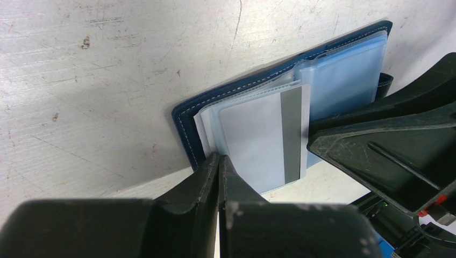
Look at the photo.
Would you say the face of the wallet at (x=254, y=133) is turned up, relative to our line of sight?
No.

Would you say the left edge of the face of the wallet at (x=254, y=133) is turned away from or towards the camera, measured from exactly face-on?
Towards.

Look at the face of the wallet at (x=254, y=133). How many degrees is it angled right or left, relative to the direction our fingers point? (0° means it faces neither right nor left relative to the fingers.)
23 degrees right.

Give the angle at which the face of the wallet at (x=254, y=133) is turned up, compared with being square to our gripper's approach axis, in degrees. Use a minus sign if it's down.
20

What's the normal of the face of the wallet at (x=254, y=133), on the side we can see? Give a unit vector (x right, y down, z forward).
[0.37, 0.47, -0.80]

